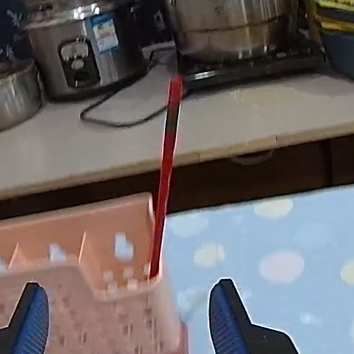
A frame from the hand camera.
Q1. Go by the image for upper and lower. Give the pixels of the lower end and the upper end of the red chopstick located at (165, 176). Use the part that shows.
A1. (152, 278) and (177, 75)

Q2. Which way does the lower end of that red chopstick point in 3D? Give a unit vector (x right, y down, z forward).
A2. (-0.13, 0.97, 0.20)

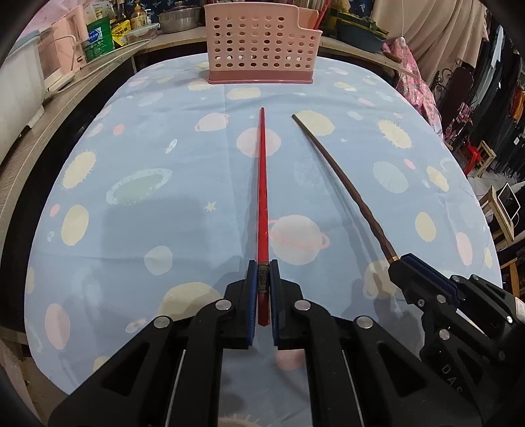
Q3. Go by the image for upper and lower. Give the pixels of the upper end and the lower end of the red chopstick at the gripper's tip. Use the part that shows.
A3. (262, 107) and (263, 325)

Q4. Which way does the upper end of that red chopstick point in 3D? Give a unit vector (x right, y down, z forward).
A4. (0.00, -0.82, 0.57)

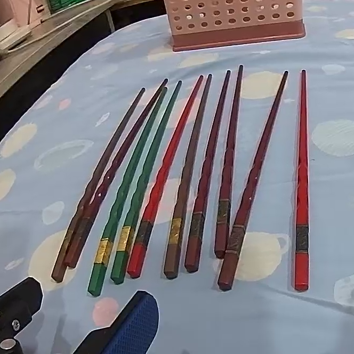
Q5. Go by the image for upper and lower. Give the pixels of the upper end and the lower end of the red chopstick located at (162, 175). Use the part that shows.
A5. (201, 75) and (132, 277)

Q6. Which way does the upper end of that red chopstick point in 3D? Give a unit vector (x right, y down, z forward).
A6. (0.21, -0.70, 0.68)

